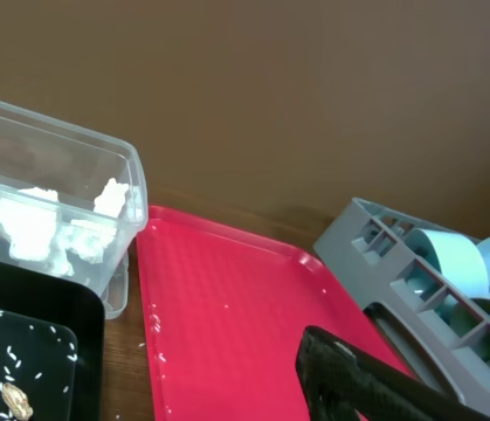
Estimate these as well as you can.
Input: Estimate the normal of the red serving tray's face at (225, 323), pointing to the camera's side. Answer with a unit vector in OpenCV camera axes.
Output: (0.46, -0.82, -0.35)
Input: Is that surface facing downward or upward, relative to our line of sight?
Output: up
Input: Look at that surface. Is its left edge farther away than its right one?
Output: no
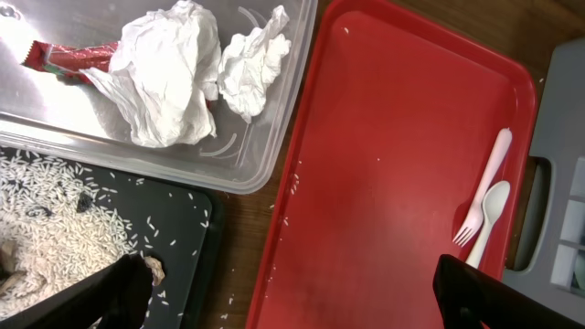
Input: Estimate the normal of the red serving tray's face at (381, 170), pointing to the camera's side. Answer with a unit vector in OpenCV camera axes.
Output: (0.27, 0.01, -0.96)
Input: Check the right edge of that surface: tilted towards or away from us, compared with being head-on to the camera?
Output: away
